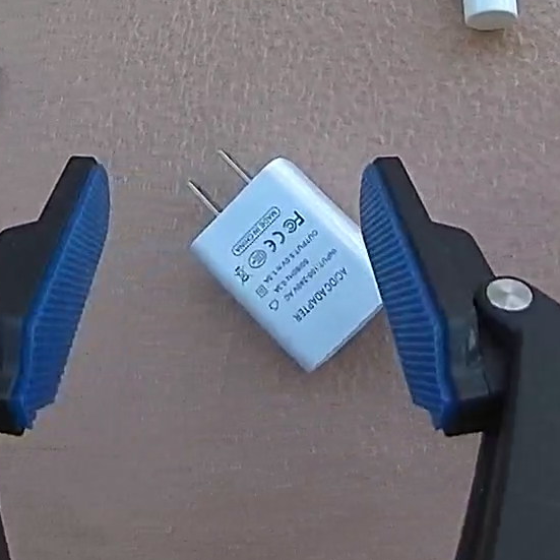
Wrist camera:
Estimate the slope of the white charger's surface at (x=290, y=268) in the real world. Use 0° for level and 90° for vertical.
1 degree.
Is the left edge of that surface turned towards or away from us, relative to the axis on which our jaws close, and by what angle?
Away by 21 degrees.
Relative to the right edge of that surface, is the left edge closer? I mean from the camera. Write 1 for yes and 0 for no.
0
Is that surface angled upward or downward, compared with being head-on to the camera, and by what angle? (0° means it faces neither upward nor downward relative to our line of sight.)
Down by 1 degree.
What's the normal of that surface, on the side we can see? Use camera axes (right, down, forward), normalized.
[-0.28, 0.03, -0.96]
